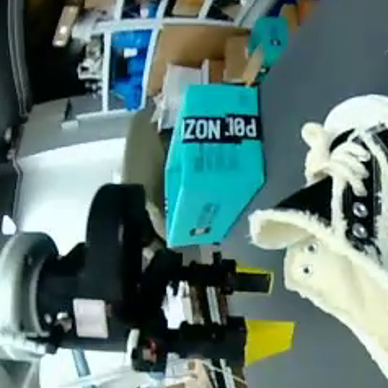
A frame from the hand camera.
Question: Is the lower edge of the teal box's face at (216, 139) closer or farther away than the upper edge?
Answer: Closer.

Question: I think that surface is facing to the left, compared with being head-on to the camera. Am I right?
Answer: No.

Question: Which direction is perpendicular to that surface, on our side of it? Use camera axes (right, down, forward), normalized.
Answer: [0.16, -0.41, -0.90]

